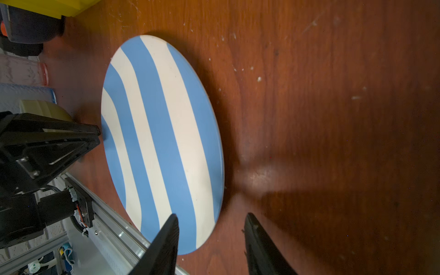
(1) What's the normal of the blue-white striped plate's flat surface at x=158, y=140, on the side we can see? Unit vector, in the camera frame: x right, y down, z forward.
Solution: (-0.56, 0.18, -0.81)
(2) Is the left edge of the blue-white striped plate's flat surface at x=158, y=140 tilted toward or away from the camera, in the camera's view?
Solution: away
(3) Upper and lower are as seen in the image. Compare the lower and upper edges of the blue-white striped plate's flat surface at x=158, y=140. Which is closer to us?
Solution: the upper edge
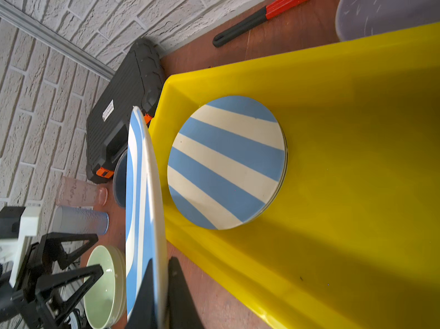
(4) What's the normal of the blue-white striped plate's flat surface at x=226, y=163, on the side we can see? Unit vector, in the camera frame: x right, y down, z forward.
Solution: (-0.52, -0.24, -0.82)
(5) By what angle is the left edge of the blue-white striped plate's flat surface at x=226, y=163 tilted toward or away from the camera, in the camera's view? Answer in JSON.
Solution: {"direction": "away", "degrees": 30}
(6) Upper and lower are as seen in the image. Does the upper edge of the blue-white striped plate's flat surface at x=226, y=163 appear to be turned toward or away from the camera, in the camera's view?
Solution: away
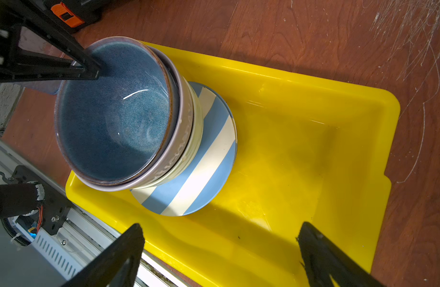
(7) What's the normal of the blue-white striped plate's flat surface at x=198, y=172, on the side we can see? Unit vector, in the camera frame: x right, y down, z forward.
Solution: (-0.29, -0.20, -0.93)
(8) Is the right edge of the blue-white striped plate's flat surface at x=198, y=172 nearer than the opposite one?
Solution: yes
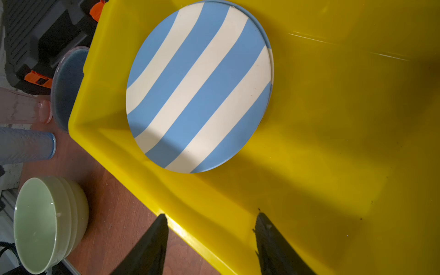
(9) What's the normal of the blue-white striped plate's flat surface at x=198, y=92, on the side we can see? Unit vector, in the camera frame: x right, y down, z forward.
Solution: (-0.33, -0.05, -0.94)
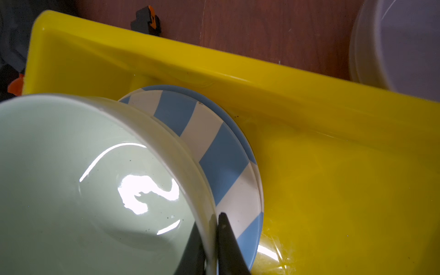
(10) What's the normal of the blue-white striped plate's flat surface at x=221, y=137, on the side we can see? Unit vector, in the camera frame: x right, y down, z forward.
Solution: (-0.21, 0.04, -0.98)
